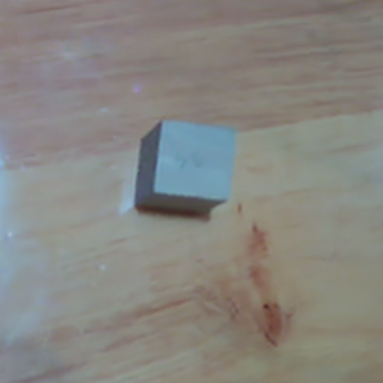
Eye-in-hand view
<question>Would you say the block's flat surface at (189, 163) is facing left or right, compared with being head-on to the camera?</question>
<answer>Right.</answer>
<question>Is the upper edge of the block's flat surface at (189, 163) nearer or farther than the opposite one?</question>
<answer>Farther.</answer>
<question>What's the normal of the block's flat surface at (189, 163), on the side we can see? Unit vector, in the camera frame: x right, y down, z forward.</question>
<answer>[0.29, -0.16, -0.94]</answer>
